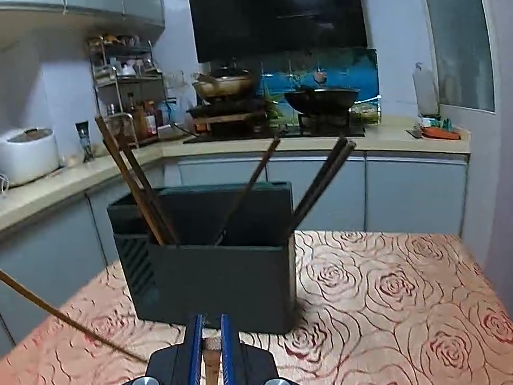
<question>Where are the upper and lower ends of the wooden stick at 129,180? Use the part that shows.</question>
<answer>96,116 and 163,244</answer>
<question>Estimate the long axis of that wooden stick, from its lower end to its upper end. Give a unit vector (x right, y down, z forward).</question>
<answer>x=-0.22, y=-0.80, z=-0.57</answer>
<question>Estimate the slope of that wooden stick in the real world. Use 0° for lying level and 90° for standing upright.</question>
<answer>69°</answer>
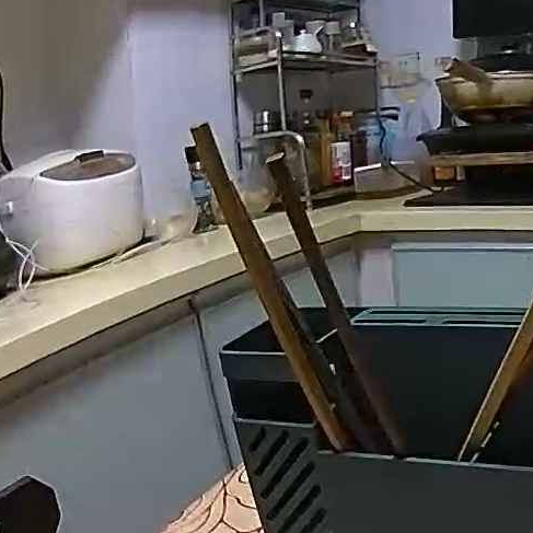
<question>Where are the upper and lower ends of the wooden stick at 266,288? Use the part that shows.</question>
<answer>200,123 and 345,450</answer>
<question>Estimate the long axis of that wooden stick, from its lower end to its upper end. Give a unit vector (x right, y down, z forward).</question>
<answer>x=-0.39, y=-0.84, z=-0.38</answer>
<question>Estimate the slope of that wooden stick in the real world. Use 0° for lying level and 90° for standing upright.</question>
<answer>70°</answer>
